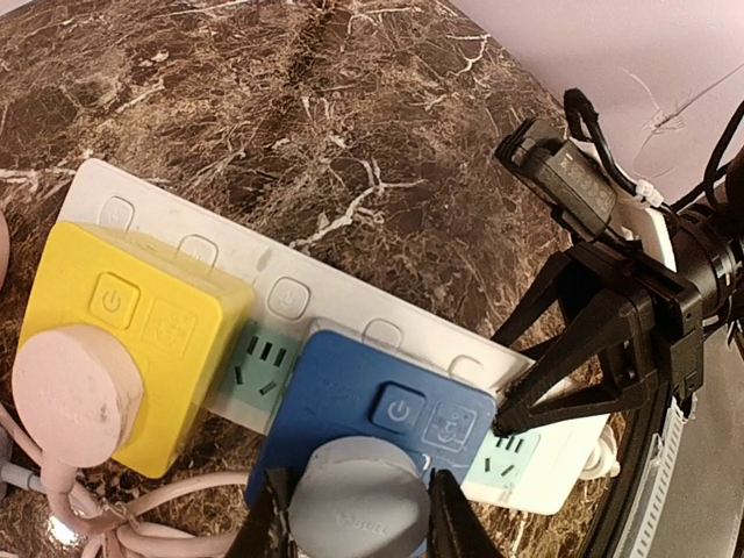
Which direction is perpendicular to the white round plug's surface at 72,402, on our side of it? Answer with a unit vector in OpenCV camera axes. (0.12, 0.03, -0.99)
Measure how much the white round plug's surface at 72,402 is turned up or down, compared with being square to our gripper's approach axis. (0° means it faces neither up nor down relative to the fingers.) up by 22°
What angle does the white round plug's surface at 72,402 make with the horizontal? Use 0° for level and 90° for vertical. 30°
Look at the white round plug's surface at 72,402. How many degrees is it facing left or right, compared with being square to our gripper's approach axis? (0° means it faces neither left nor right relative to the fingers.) right by 7°
